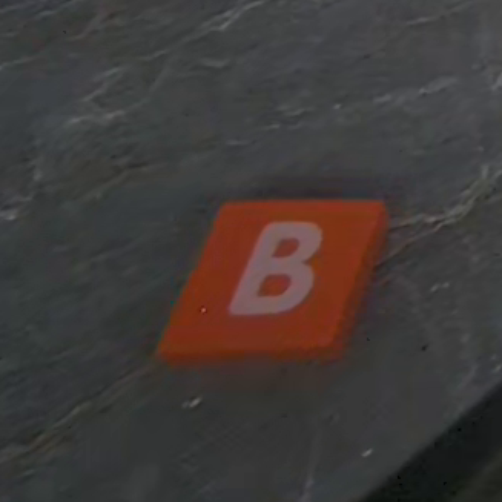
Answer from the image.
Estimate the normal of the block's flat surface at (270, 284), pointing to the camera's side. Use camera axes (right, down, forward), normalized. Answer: [-0.18, -0.25, -0.95]
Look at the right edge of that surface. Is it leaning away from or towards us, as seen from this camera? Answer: Towards
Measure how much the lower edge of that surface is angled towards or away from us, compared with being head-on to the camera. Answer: Towards by 13°
